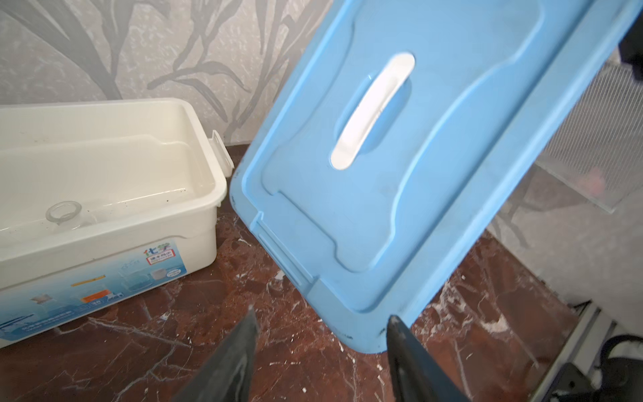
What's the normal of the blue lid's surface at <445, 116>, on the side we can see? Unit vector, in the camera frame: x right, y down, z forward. (-0.48, -0.22, -0.85)
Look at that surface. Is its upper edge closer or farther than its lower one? farther
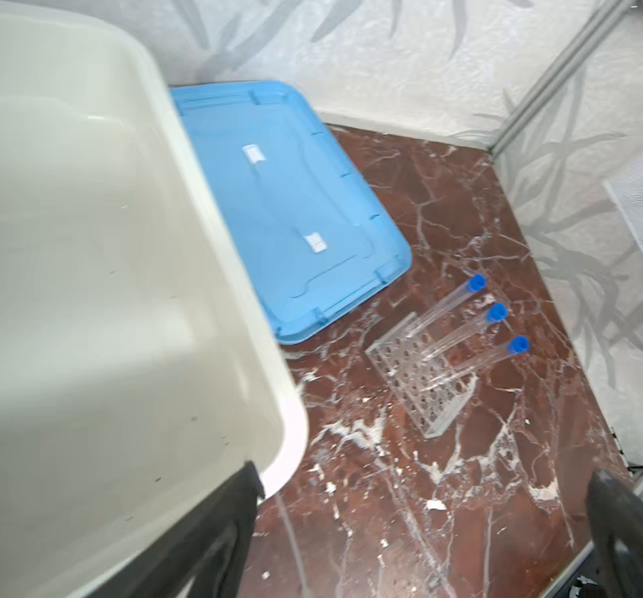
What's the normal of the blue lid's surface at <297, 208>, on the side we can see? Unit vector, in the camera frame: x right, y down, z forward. (0.27, -0.37, -0.89)
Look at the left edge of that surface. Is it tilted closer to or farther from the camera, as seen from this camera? closer
